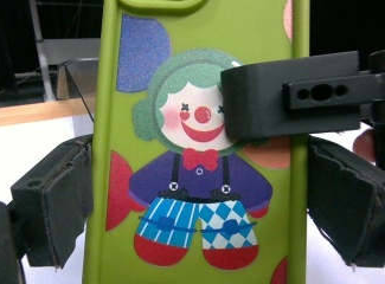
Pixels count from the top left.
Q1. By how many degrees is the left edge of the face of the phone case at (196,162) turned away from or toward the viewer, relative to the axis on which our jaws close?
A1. away by 1 deg

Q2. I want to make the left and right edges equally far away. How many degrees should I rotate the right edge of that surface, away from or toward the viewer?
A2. turn it toward the viewer by 4 deg

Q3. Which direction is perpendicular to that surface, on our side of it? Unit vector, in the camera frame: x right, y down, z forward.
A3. (0.06, -0.07, -1.00)

